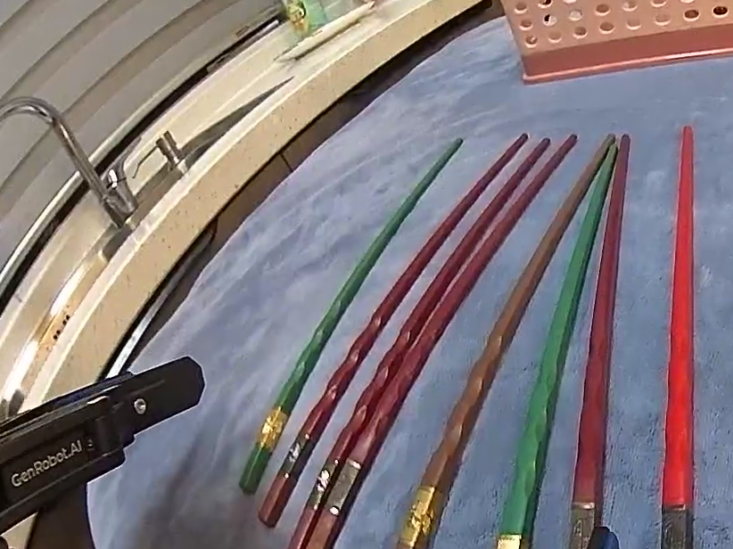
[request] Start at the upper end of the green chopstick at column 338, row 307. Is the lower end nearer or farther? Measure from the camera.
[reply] nearer
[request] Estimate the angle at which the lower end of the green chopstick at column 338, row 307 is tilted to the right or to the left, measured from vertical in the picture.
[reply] left by 32°
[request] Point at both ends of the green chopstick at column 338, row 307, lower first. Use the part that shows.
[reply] column 244, row 492 and column 461, row 138
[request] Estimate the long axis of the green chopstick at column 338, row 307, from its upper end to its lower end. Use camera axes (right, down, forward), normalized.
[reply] [-0.47, 0.70, -0.53]
